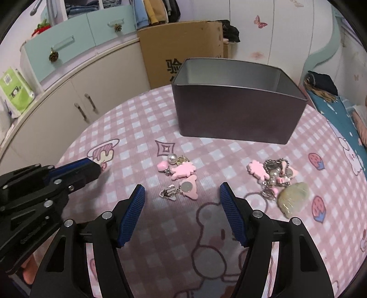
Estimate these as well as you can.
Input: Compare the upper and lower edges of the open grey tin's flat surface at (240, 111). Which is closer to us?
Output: upper
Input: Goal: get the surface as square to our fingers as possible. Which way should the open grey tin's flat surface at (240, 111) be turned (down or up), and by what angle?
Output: turn it up by 40°
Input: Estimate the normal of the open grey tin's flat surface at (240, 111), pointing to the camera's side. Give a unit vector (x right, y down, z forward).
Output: x=-0.17, y=0.78, z=-0.60
